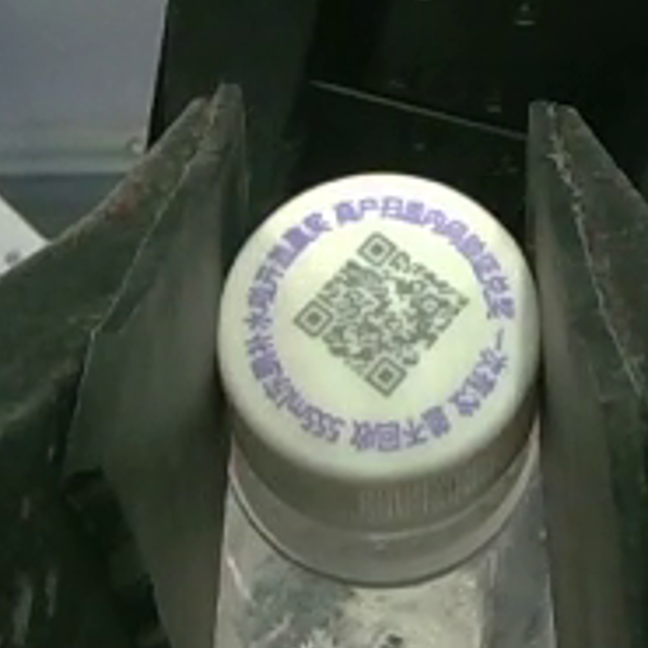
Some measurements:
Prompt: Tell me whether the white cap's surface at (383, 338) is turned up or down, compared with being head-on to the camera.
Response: up

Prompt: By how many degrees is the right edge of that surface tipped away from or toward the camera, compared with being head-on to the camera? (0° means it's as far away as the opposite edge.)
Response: 0 degrees

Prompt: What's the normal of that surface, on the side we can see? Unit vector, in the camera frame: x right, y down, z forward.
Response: x=-0.04, y=-0.37, z=-0.93

